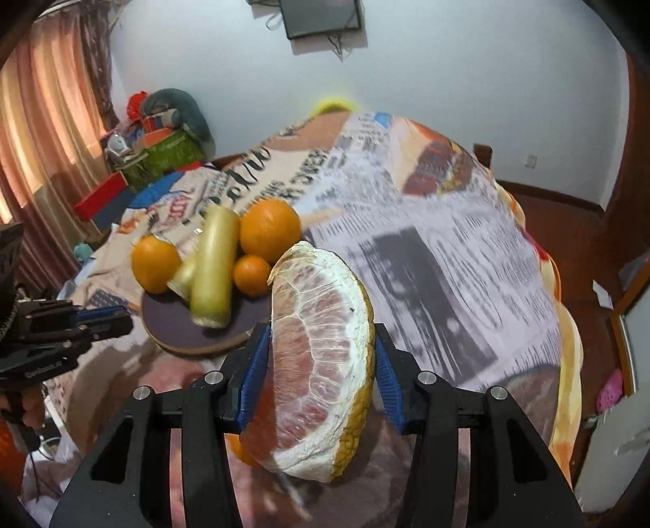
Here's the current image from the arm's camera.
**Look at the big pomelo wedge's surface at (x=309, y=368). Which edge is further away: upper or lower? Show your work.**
Normal (right, down, forward): [-0.37, -0.53, -0.77]
Result: Upper.

